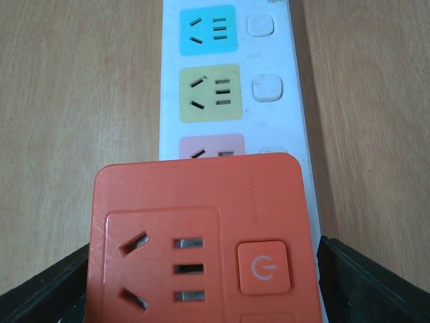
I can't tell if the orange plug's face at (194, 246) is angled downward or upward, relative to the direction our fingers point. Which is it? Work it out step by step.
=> Normal (right, down, forward): [-0.06, -0.27, -0.96]
Fingers: [0.00, -0.44, 0.90]
Result: up
